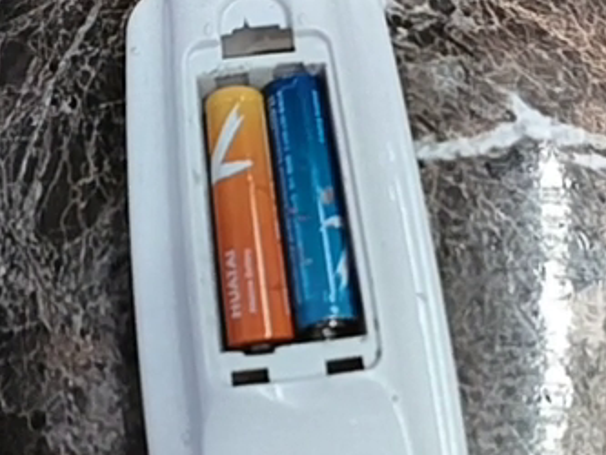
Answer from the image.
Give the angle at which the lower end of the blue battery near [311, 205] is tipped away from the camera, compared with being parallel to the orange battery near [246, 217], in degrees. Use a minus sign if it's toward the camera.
0
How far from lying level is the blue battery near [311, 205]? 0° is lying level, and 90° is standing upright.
1°
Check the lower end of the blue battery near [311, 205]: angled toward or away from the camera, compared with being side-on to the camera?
toward
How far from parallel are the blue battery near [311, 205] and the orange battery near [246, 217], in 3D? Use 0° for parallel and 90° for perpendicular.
2°
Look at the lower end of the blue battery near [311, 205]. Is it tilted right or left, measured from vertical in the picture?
right
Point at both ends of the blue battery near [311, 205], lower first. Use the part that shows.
[332, 337] and [290, 72]
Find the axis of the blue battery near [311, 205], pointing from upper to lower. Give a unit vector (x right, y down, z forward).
(0.14, 0.95, -0.28)
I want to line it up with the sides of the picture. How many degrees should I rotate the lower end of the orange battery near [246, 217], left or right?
turn it left by 5°
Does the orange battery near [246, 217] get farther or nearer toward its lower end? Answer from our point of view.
nearer
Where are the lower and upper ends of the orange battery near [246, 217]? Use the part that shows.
[260, 348] and [235, 85]
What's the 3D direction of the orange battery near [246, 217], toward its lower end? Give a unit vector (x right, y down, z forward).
(0.12, 0.95, -0.28)
